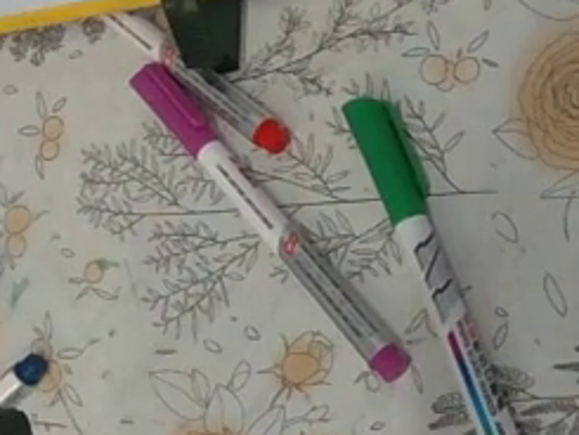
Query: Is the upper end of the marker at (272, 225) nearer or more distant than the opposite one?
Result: more distant
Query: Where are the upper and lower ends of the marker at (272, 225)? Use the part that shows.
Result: (139, 71) and (400, 375)
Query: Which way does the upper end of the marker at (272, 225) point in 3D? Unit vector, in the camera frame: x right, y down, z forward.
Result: (-0.60, -0.69, 0.41)
